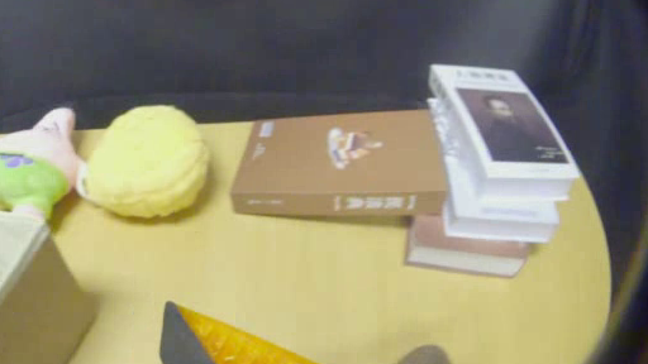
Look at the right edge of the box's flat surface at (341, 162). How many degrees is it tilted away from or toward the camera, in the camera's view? 6° toward
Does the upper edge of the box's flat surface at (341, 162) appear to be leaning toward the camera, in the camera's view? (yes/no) no
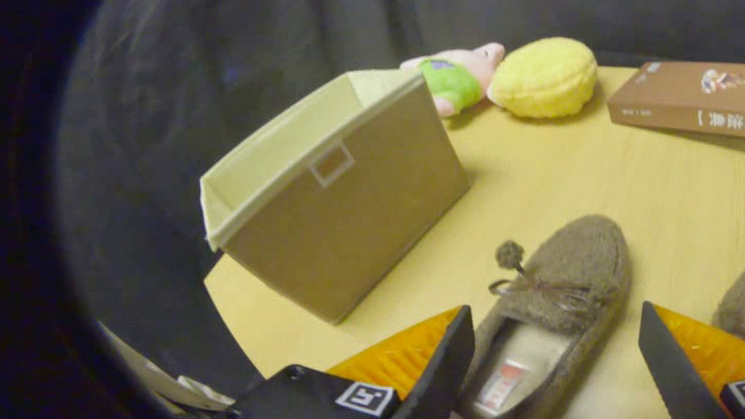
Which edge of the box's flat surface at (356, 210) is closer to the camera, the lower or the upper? upper
